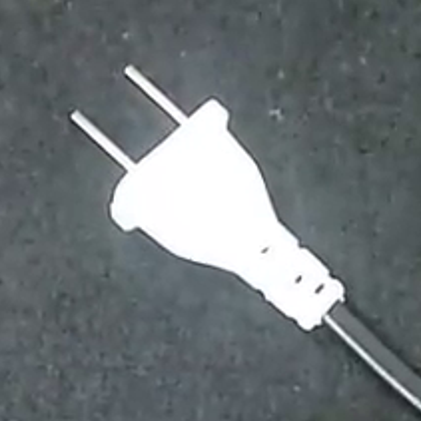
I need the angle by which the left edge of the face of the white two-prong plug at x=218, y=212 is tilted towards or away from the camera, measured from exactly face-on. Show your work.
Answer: Normal (right, down, forward): (-0.11, -0.39, -0.92)
Result: 6 degrees away
